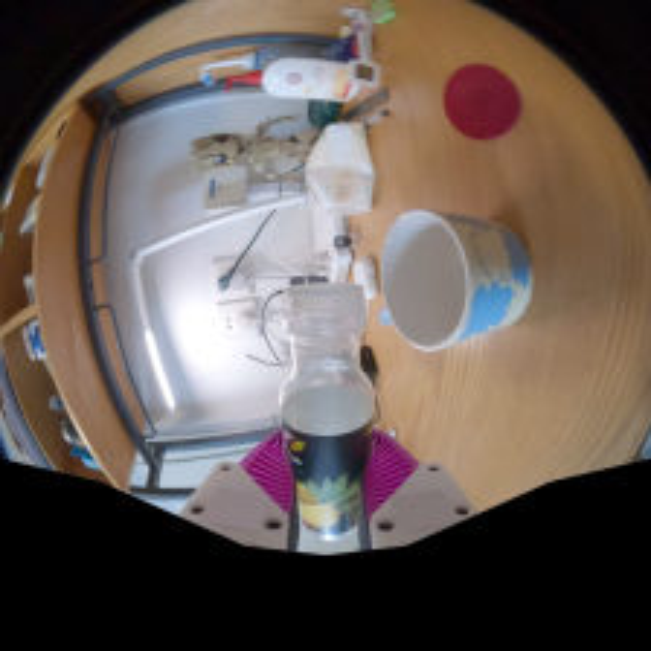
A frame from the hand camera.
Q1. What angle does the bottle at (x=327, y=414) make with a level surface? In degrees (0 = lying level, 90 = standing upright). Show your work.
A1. Ends: lower (x=334, y=538); upper (x=321, y=284)
Axis, upper to lower (right, down, forward): [0.04, 0.99, 0.13]
Up: [-0.94, 0.16, -0.28]
Result: 5°

